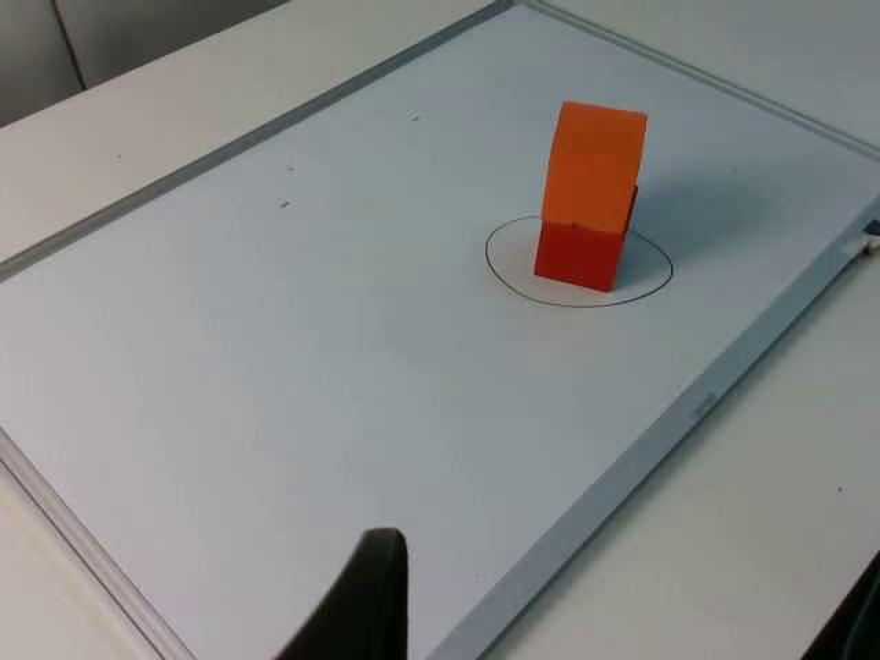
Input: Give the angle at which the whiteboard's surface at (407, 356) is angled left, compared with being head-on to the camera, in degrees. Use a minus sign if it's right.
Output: 3
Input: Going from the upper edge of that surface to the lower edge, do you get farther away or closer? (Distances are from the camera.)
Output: closer
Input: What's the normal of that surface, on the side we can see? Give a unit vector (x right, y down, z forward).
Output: (0.00, -0.68, -0.74)
